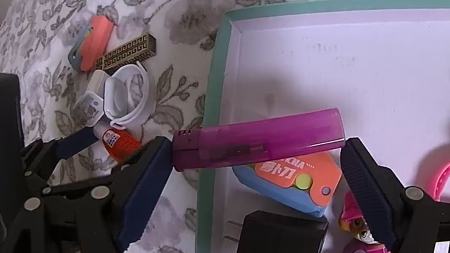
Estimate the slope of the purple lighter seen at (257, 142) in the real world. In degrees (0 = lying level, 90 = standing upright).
11 degrees

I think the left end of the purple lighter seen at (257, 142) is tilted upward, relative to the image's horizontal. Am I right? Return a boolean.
false

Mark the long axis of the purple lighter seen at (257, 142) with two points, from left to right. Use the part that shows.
(171, 152) and (343, 126)

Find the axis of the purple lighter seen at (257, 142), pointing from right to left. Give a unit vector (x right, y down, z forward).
x=-0.97, y=0.15, z=0.20

